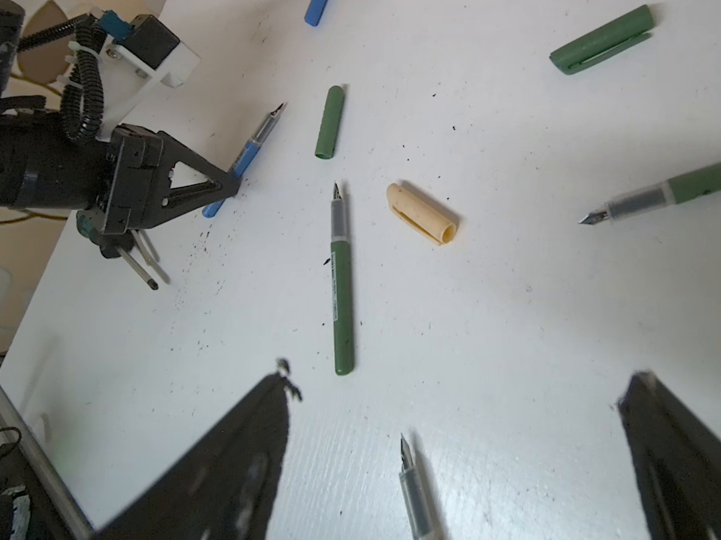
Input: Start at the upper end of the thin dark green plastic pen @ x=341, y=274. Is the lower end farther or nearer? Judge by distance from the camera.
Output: nearer
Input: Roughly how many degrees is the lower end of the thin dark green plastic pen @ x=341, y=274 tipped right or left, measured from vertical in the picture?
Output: right by 3°
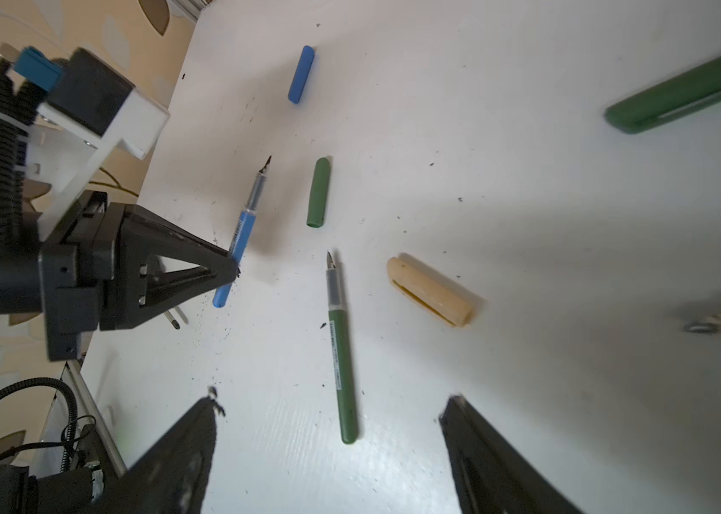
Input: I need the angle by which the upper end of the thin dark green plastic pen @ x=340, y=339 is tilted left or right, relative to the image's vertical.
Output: left by 6°
